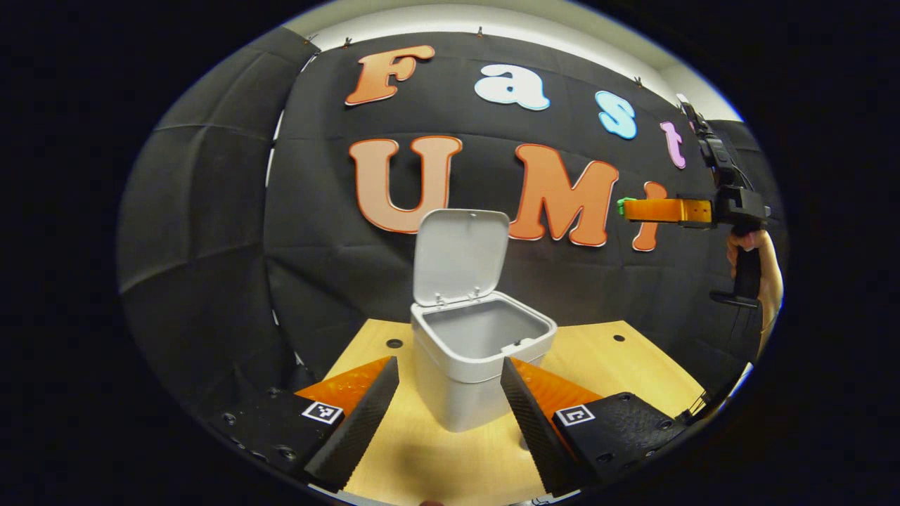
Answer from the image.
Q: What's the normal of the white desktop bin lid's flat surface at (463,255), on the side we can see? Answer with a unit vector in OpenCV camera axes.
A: (0.46, 0.35, -0.81)
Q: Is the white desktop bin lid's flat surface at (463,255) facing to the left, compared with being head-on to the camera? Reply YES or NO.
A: NO
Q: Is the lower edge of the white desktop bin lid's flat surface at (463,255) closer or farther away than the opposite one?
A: farther away
